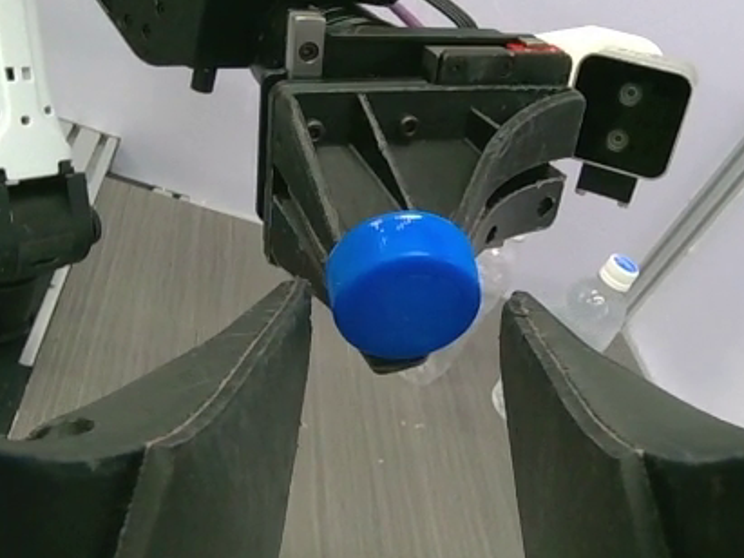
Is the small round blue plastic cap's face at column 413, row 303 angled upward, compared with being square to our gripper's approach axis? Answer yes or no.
Yes
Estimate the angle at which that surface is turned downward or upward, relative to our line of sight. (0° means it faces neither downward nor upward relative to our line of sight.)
Down by 40°
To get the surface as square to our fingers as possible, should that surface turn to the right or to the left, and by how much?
Turn it left by 5°
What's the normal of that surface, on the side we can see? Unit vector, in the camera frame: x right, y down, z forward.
[0.03, 0.61, -0.79]
